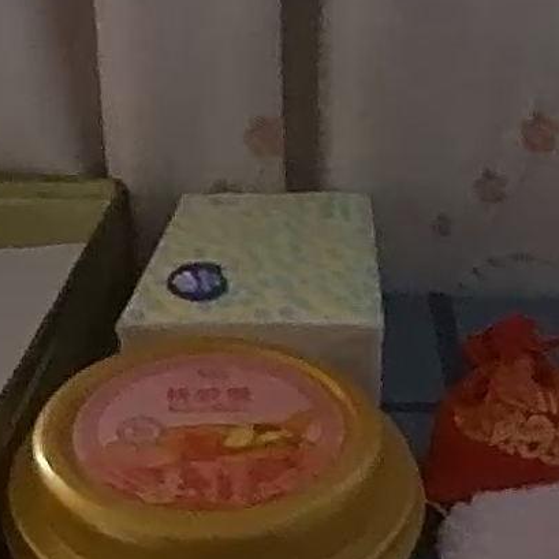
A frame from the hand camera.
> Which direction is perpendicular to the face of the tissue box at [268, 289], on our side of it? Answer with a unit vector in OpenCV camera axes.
[-0.03, -0.89, -0.45]
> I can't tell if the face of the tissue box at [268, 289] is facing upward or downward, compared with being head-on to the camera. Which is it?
upward
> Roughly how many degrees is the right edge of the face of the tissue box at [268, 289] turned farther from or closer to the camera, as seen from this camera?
closer to the camera by 4 degrees
